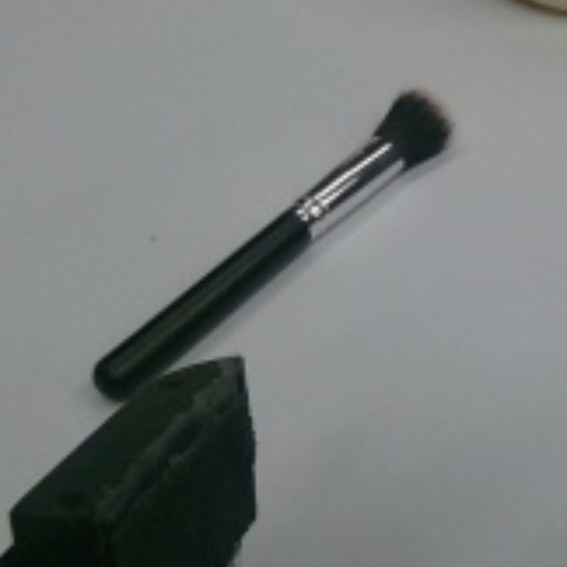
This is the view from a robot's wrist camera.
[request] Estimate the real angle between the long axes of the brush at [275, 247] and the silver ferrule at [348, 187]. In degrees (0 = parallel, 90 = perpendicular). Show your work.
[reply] Ends: right [441, 110]; left [101, 392]
Axis, left to right (right, down, forward): (0.65, -0.58, 0.49)
Other ends: right [395, 150]; left [301, 224]
Other axis, left to right: (0.67, -0.58, 0.46)
Result: 2 deg
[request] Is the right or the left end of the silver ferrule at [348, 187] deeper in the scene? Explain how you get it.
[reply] Ends: right [395, 150]; left [301, 224]
Axis, left to right (right, down, forward): (0.67, -0.58, 0.46)
Result: Right
